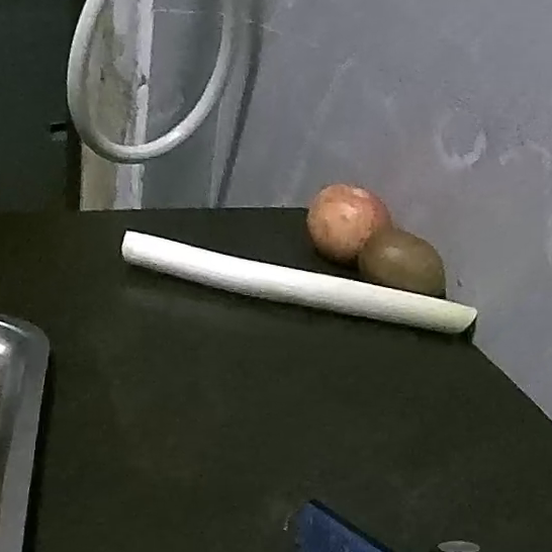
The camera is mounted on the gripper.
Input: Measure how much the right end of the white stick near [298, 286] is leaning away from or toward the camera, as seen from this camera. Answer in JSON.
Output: {"direction": "away", "degrees": 2}
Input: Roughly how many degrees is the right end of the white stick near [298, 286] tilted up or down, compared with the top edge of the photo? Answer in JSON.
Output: {"direction": "down", "degrees": 12}
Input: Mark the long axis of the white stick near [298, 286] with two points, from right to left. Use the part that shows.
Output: [475, 325] and [119, 250]
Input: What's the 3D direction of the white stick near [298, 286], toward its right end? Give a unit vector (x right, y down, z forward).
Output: (0.98, 0.20, -0.01)
